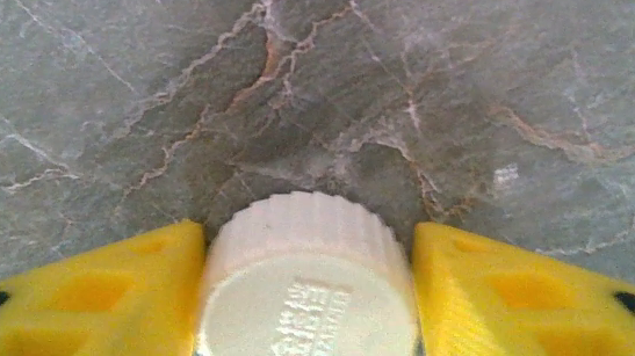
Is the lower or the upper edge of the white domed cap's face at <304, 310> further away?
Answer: The lower edge.
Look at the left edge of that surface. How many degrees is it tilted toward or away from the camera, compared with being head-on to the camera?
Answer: 0°.
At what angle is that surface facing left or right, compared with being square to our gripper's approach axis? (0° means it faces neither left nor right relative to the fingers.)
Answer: 1° right.
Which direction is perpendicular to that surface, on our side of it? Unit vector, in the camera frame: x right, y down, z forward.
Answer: (0.03, 0.50, -0.86)
